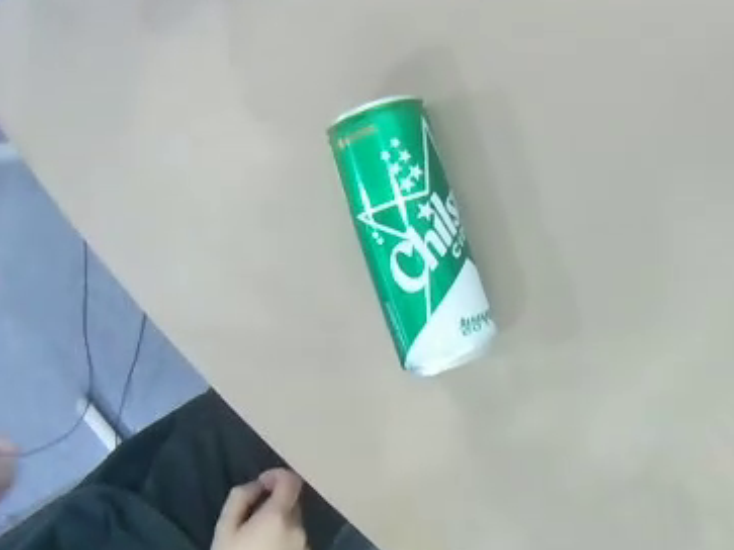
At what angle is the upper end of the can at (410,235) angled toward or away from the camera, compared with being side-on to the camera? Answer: away from the camera by 3°
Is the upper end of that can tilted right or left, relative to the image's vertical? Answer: left
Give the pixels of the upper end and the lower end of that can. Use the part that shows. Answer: (371,102) and (454,367)
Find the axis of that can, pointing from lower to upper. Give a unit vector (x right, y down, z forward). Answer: x=-0.32, y=-0.95, z=0.03
